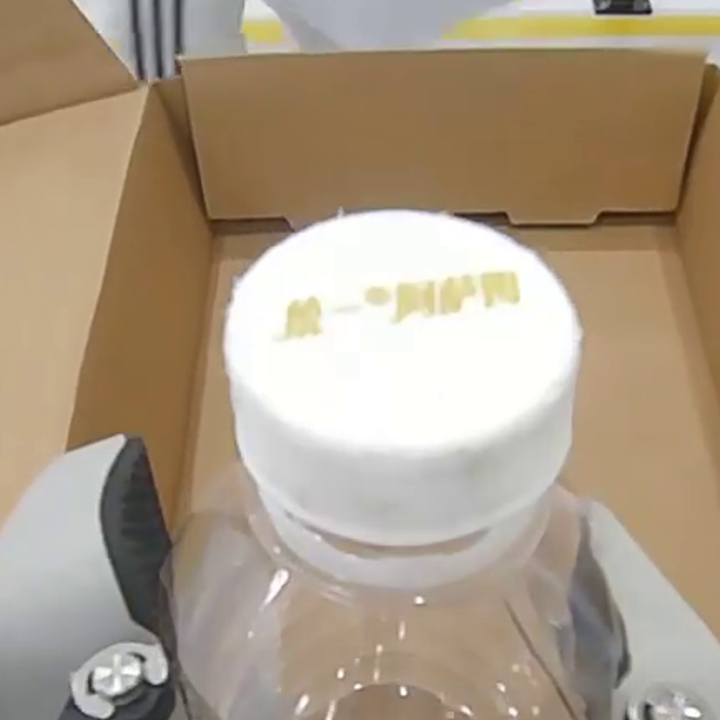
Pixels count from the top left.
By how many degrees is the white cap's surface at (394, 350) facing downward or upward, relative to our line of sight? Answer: up by 44°
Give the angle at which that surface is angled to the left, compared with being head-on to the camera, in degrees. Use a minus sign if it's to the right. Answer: 1
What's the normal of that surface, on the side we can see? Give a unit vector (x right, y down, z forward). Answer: (-0.05, -0.68, -0.73)
